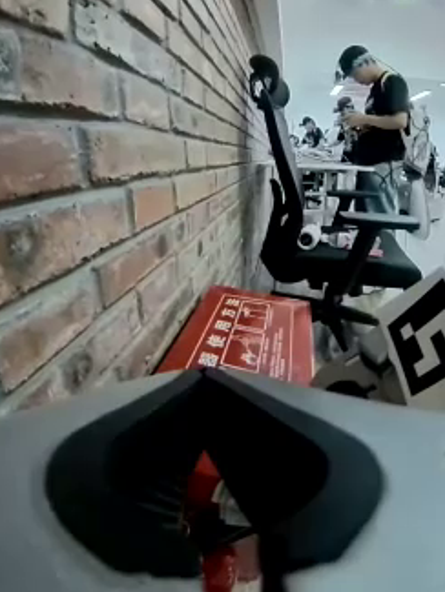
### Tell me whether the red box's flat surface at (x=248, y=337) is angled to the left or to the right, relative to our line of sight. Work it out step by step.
Normal (right, down, forward): x=0.10, y=-0.86, z=-0.50
Result: To the right

